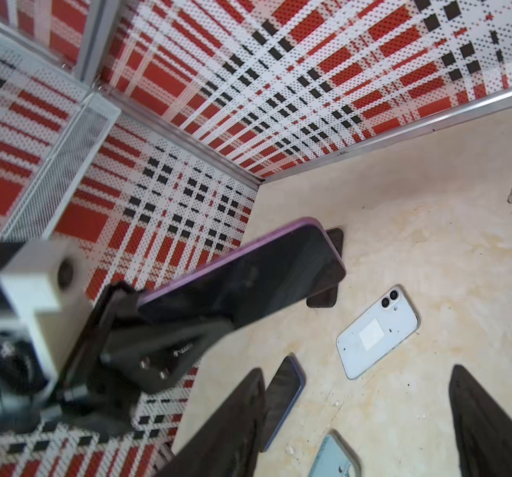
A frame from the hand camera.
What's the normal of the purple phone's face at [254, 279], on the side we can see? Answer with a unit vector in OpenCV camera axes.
(-0.07, 0.61, -0.79)
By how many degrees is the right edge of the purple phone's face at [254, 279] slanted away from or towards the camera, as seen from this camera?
5 degrees towards.
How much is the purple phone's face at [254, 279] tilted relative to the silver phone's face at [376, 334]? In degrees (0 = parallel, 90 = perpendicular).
80 degrees.
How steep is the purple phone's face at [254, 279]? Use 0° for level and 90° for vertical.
79 degrees.
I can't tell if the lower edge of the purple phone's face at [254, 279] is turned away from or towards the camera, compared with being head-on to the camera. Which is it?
Away.
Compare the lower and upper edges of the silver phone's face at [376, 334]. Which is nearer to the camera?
Lower.
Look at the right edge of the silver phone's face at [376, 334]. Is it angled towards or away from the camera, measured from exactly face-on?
Towards.
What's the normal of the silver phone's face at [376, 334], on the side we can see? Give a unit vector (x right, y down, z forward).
(-0.83, -0.37, -0.42)
